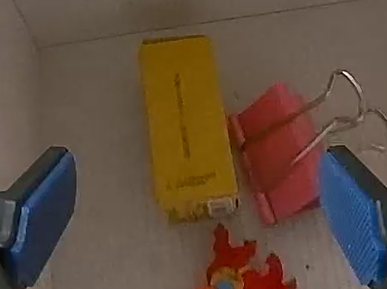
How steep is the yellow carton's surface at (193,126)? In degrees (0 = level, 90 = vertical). 2°.
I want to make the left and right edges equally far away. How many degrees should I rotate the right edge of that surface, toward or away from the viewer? Turn it 5° away from the viewer.
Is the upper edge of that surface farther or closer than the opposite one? Farther.
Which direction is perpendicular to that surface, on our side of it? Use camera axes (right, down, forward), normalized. (-0.08, -0.33, -0.94)
